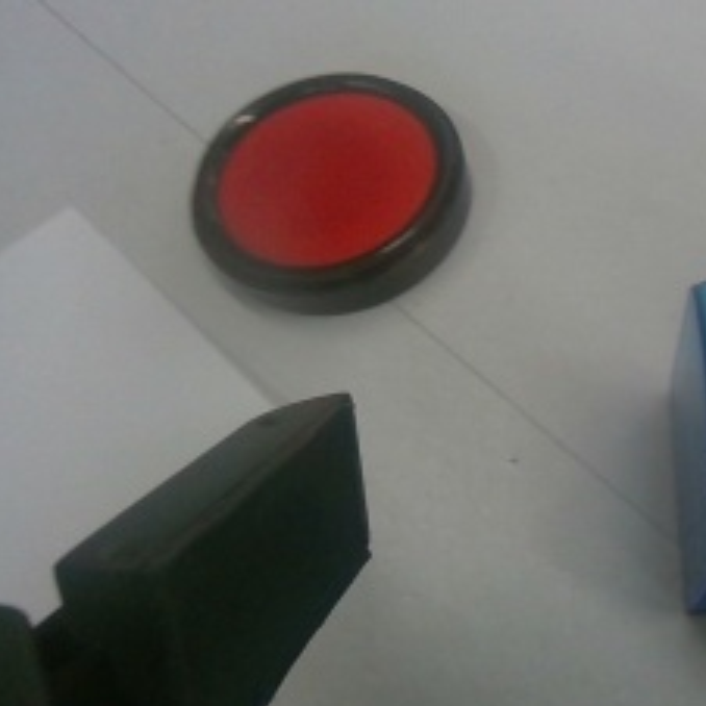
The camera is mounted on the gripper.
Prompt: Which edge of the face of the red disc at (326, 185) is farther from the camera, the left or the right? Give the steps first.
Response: Normal (right, down, forward): (-0.37, -0.41, -0.83)
Result: The left edge

